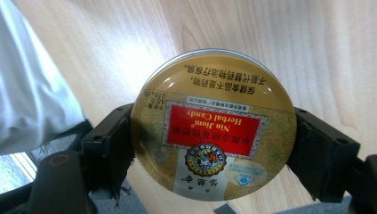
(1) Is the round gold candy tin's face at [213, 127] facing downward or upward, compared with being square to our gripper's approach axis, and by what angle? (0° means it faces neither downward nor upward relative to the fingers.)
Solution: 0°
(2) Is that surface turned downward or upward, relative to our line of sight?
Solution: Downward
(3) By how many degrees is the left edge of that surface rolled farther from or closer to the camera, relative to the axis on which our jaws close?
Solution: Farther from the camera by 4°
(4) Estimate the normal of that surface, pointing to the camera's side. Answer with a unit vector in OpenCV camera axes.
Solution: x=-0.06, y=0.31, z=-0.95
